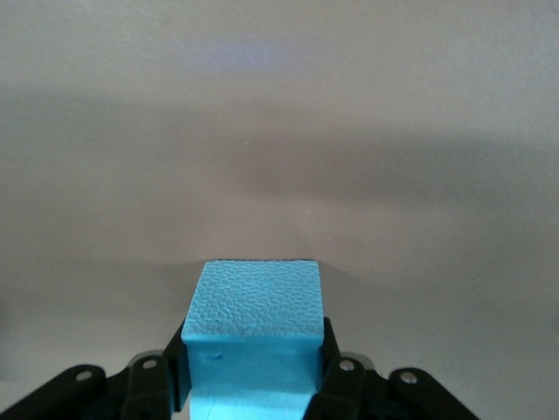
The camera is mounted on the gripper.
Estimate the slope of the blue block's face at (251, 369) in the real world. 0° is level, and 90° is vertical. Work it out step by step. Normal (right, down, forward): [-0.02, 0.26, -0.97]
Up: [-0.01, 0.35, -0.94]
Result: 5 deg
